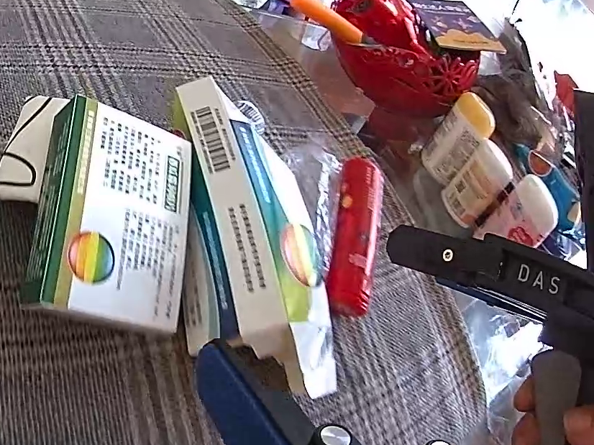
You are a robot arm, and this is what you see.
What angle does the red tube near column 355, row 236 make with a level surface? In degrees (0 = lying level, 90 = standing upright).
24°
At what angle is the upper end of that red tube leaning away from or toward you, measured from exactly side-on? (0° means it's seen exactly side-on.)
23° away
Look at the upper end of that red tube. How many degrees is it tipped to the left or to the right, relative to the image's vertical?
8° right
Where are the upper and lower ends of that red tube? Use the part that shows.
column 363, row 156 and column 341, row 315
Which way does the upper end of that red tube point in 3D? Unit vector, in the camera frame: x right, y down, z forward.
x=0.18, y=-0.91, z=0.38
